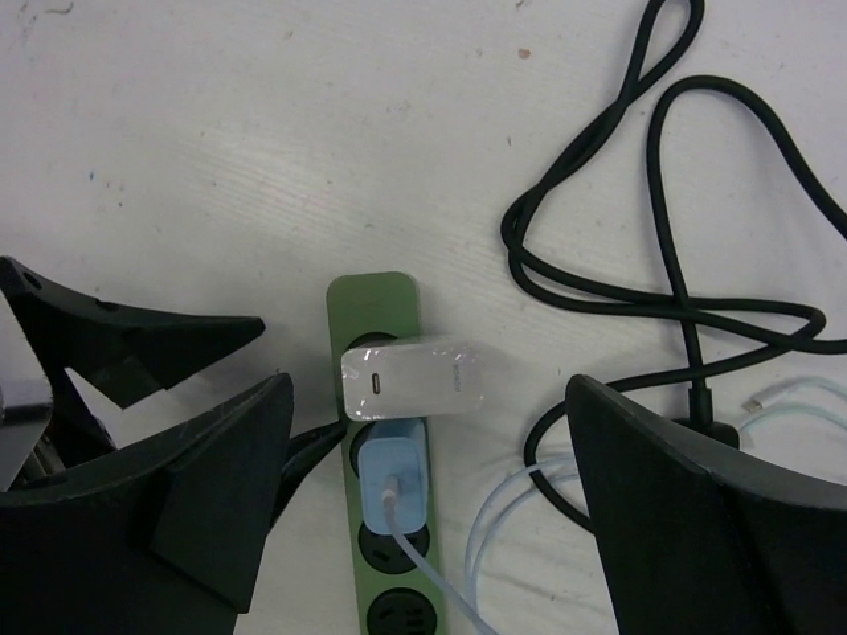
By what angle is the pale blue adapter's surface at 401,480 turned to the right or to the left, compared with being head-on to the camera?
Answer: 6° left
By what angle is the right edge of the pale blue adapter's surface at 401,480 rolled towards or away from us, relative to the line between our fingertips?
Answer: 2° towards
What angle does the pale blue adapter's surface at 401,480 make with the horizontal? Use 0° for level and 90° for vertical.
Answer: 1°
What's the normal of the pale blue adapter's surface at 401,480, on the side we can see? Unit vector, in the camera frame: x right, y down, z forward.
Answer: [-0.06, 0.03, -1.00]
